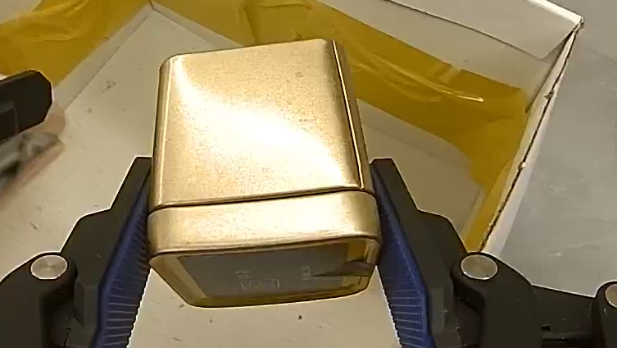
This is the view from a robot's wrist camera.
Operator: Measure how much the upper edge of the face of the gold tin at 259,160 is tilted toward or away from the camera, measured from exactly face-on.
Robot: 28° away
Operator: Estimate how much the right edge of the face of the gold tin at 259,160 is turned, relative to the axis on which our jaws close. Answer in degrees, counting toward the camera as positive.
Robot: 6
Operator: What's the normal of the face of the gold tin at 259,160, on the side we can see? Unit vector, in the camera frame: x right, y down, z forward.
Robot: [-0.03, -0.44, -0.90]
